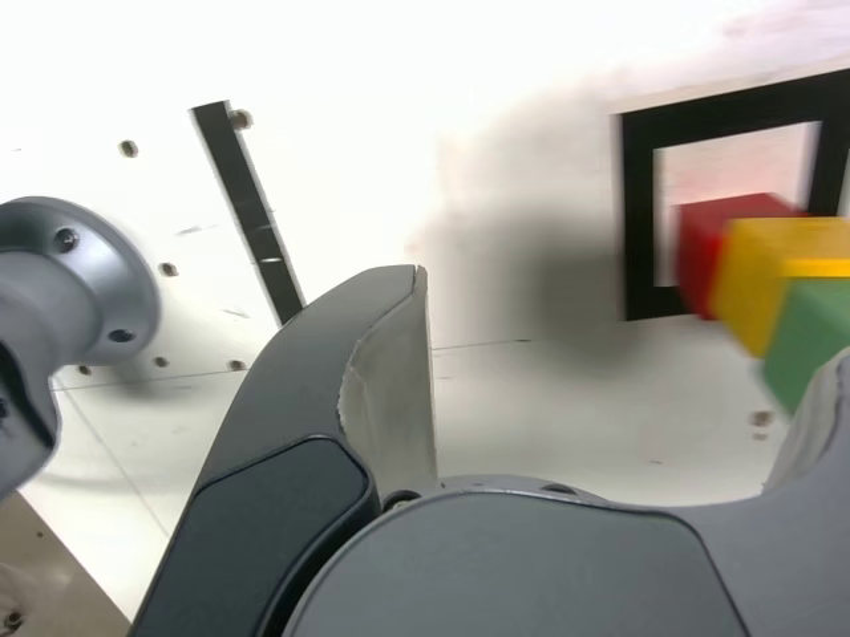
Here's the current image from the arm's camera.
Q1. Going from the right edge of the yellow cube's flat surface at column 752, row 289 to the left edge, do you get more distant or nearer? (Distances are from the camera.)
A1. More distant

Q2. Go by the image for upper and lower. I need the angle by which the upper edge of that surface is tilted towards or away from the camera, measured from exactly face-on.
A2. Towards the camera by 6 deg

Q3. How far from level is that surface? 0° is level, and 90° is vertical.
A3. 86 deg

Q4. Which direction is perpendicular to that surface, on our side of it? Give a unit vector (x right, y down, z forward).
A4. (-0.99, 0.06, 0.09)

